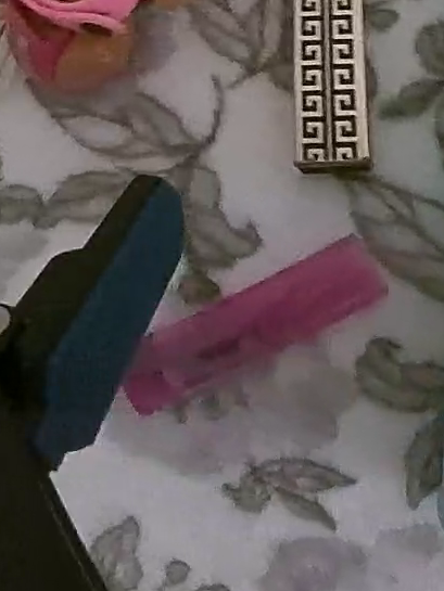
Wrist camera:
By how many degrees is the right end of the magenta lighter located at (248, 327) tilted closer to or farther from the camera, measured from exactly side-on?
Closer by 12°.
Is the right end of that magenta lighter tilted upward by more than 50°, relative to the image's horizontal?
No.
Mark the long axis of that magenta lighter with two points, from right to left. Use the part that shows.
(375, 260) and (120, 388)
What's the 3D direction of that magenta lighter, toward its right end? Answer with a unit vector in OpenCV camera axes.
[0.86, -0.46, -0.21]
